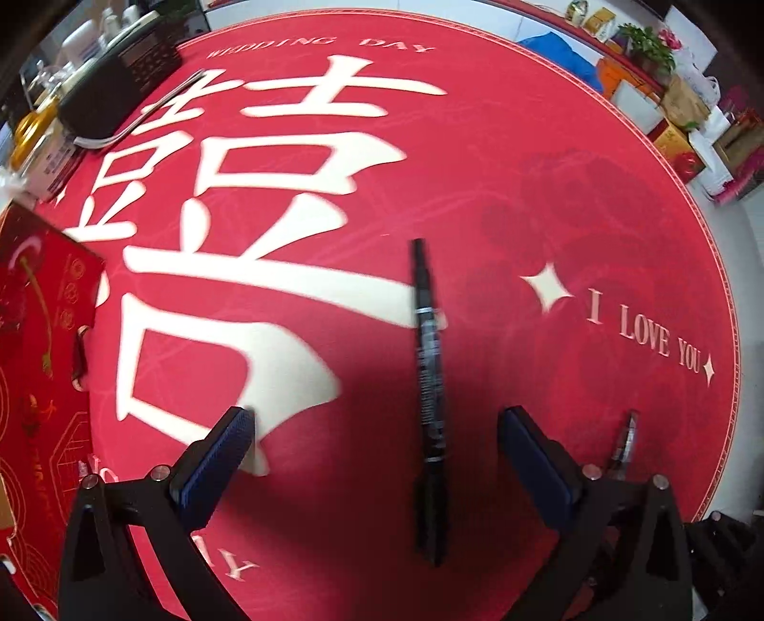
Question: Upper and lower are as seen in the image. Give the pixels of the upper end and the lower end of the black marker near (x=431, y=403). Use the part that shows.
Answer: (x=419, y=238) and (x=431, y=566)

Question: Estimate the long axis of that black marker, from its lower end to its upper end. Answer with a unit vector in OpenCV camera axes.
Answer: (-0.04, -0.97, 0.24)

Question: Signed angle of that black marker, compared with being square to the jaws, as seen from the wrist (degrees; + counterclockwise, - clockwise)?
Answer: 3

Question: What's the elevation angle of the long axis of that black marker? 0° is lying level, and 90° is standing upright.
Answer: 1°

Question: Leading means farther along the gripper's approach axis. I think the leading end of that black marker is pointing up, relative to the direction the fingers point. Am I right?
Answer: yes

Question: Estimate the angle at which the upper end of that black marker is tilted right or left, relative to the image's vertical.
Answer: left by 2°

